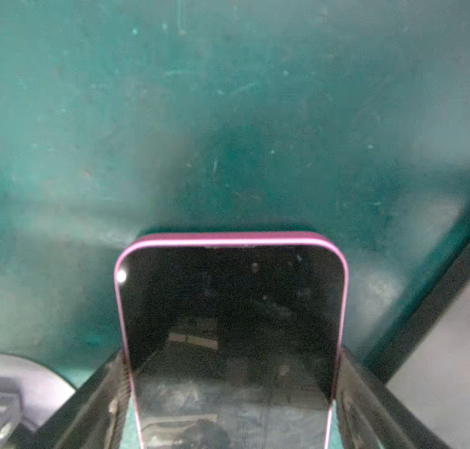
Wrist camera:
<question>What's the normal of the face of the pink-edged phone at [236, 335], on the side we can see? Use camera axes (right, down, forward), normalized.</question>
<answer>[0.02, 0.31, -0.95]</answer>
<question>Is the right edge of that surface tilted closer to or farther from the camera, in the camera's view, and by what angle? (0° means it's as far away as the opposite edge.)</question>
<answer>farther from the camera by 2°</answer>
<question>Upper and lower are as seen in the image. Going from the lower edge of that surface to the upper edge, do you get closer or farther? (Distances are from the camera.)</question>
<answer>closer</answer>
